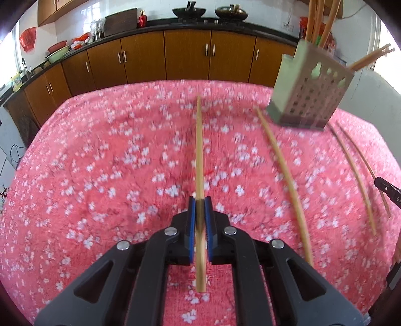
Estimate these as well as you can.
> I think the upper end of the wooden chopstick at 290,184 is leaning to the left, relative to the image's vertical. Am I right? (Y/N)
Y
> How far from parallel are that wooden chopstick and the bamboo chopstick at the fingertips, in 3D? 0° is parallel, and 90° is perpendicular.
3°
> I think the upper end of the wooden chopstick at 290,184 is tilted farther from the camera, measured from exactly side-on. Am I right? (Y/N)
Y
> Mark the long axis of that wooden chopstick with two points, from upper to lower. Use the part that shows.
255,106 and 310,267
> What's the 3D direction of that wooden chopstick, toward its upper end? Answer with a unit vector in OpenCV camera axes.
[-0.03, -0.79, 0.61]
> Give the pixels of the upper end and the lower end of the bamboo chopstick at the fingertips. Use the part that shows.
198,96 and 201,292
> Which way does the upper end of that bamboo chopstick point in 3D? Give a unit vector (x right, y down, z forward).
[-0.01, -0.76, 0.65]
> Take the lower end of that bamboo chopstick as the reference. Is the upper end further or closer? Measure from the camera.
further
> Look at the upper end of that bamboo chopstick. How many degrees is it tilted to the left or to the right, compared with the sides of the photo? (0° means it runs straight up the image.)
1° to the left
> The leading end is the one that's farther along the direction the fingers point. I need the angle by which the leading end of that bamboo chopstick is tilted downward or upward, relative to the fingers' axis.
34° upward
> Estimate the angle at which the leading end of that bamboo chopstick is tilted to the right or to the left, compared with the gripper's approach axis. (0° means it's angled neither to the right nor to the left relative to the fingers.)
0°
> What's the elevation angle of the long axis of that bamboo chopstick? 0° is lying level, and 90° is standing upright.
3°
